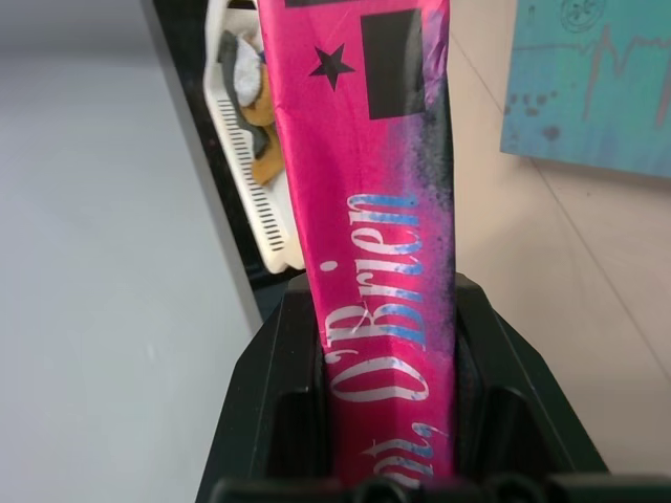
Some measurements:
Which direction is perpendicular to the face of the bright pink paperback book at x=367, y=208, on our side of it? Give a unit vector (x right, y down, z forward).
(-0.05, 0.18, -0.98)
